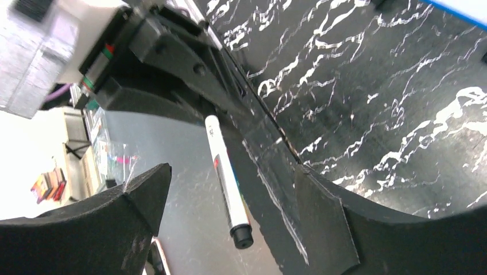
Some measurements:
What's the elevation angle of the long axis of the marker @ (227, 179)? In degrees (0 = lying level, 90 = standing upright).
23 degrees

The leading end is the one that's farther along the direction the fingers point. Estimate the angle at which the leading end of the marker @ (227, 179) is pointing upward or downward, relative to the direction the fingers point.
11 degrees down

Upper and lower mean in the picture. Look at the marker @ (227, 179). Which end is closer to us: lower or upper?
lower

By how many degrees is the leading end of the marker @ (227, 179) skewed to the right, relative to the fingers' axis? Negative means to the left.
-14

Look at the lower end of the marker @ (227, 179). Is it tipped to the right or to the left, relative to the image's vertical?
right

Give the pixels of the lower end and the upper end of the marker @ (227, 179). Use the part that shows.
(246, 248) and (209, 115)

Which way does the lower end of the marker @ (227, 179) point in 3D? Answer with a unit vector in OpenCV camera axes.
[0.25, 0.60, -0.76]

